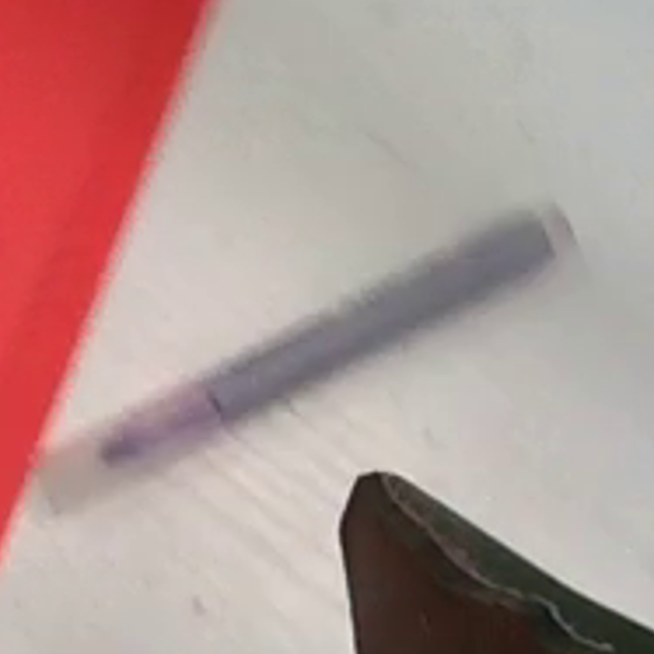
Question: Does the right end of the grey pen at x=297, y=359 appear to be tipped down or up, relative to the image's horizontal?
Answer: Up.

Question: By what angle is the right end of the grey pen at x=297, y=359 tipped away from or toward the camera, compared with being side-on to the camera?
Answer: 8 degrees away.

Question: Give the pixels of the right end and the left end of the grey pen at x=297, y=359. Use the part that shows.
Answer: x=566, y=221 and x=43, y=489

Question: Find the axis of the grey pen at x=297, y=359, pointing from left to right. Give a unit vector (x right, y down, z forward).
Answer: (0.88, -0.45, 0.16)

